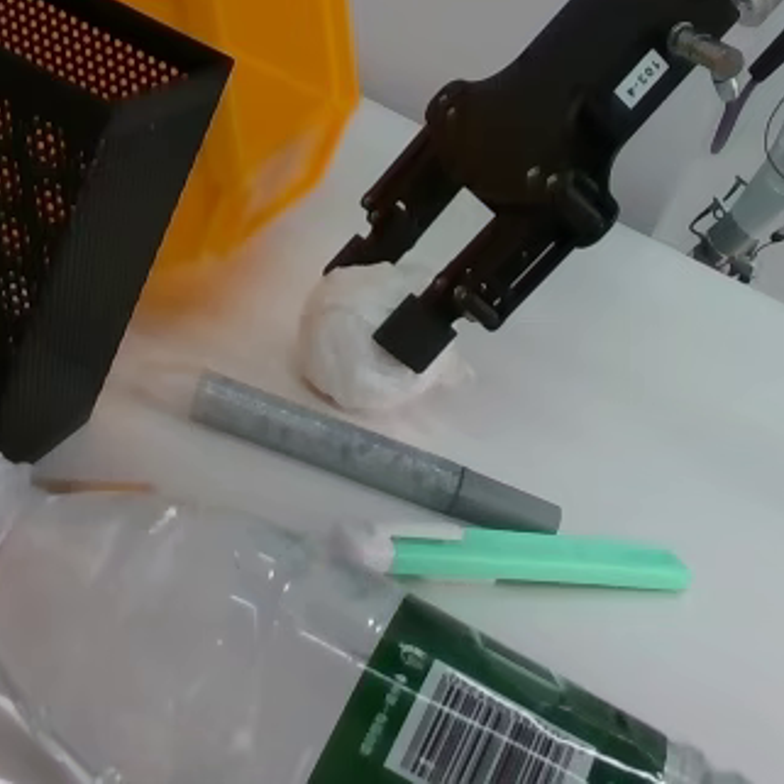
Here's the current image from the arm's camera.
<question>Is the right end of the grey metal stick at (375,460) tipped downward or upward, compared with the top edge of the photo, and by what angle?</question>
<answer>20 degrees down</answer>
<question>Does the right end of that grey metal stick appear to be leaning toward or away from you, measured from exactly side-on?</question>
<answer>away</answer>
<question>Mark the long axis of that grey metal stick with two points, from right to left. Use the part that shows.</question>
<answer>(558,528) and (194,394)</answer>
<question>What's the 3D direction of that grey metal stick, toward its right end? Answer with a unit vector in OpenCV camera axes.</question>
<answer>[0.93, 0.35, 0.15]</answer>
